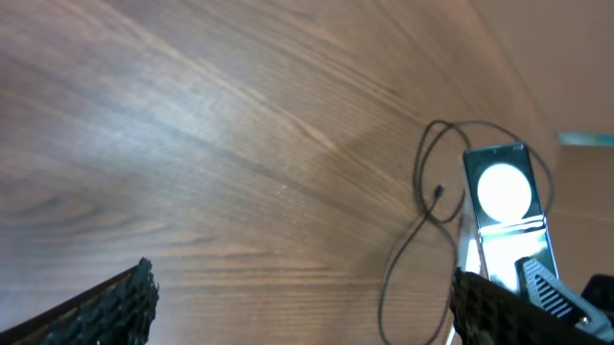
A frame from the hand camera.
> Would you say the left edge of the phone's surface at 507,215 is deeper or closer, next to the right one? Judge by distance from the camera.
closer
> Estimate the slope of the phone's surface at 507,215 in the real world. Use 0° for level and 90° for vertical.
33 degrees
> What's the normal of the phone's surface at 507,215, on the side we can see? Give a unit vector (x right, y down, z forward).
(0.08, -0.10, -0.99)
